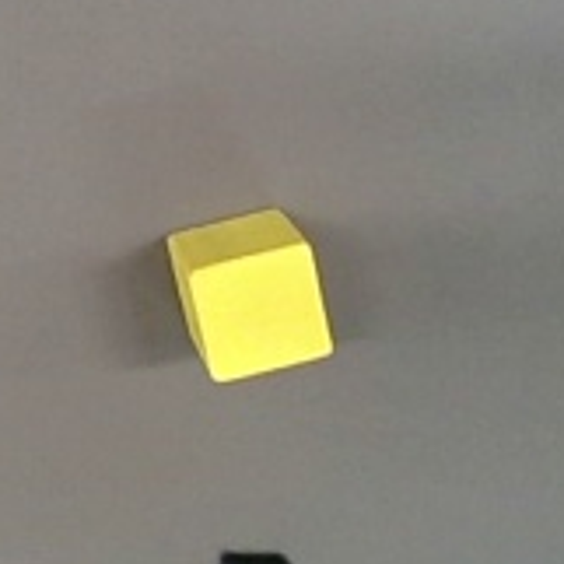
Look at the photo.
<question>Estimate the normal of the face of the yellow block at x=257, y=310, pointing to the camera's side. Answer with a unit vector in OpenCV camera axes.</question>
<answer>[0.26, 0.29, -0.92]</answer>
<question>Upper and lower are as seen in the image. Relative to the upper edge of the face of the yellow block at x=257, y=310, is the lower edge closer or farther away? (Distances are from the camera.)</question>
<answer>farther away</answer>
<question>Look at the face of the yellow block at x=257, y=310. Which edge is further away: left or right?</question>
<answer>the right edge</answer>
